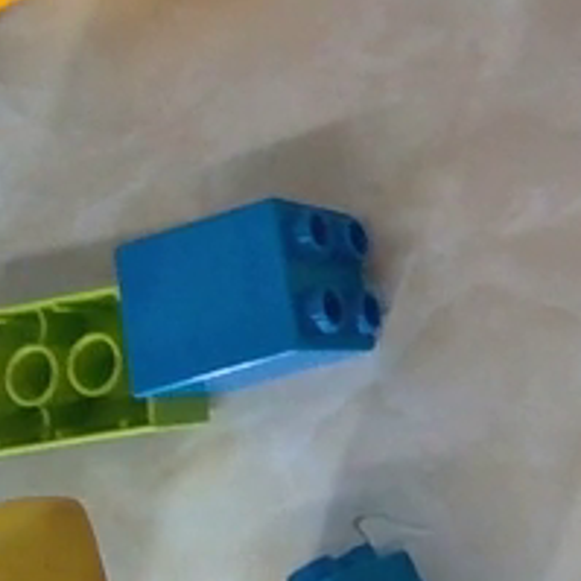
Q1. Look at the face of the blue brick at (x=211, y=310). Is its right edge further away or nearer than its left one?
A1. nearer

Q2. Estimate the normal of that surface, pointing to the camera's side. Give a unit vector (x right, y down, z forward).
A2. [-0.52, -0.08, -0.85]

